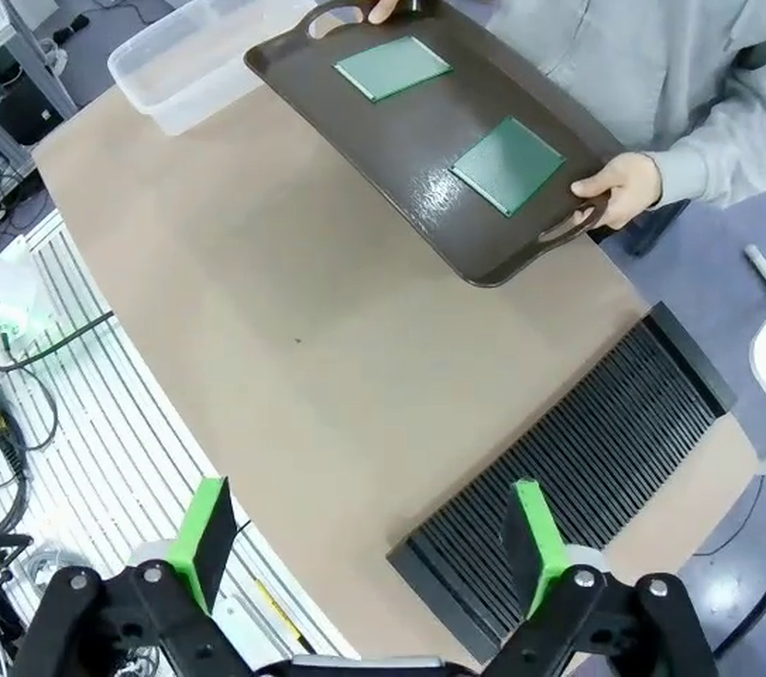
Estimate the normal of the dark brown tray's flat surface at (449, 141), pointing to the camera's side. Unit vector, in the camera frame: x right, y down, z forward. x=0.10, y=-0.30, z=-0.95
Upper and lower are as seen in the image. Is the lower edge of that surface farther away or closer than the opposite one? closer
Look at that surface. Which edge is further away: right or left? the right edge
